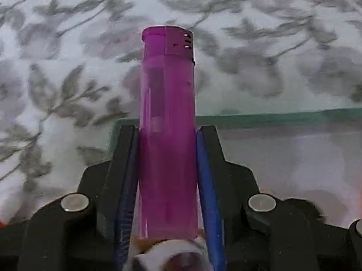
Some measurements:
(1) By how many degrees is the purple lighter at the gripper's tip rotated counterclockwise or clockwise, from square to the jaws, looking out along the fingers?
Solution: 0 degrees
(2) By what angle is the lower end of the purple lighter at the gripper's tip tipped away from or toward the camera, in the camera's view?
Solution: Toward by 10 degrees
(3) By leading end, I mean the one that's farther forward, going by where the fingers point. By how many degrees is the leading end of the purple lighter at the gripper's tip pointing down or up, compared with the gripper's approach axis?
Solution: Up by 51 degrees
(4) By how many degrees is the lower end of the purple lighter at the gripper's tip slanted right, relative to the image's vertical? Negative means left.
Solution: 0
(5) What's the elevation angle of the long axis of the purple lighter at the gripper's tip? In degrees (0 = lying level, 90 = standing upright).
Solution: 19 degrees
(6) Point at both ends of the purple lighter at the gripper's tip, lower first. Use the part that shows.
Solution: (168, 240) and (167, 26)
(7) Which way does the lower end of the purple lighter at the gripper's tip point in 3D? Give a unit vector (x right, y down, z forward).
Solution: [0.01, 0.99, -0.16]
